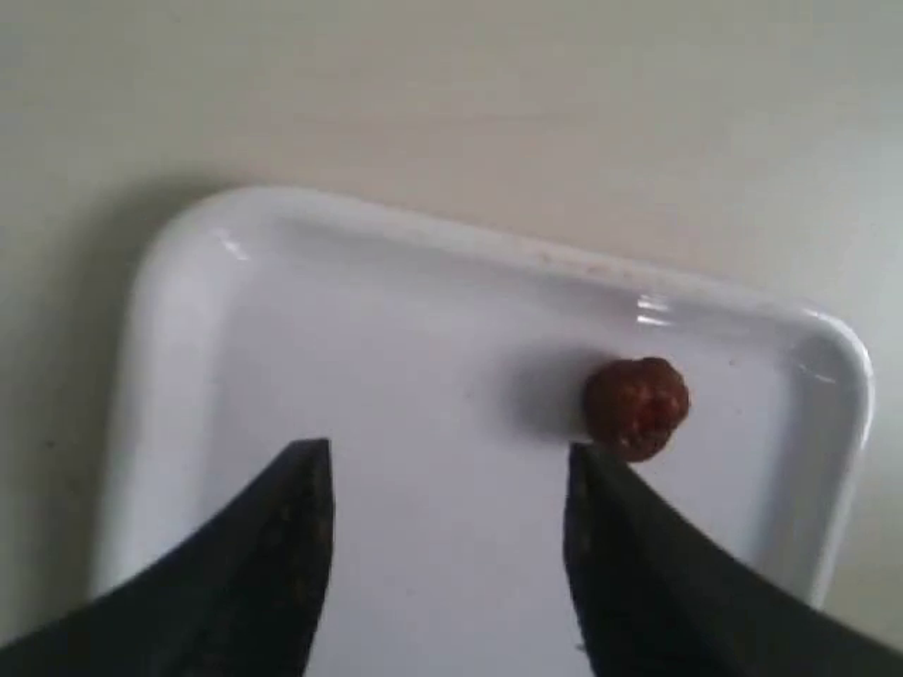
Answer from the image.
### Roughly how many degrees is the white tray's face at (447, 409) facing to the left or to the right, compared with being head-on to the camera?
15 deg to the right.

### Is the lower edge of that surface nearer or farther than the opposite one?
Farther.

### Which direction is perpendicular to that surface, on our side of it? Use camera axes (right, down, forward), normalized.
[0.25, 0.22, -0.94]

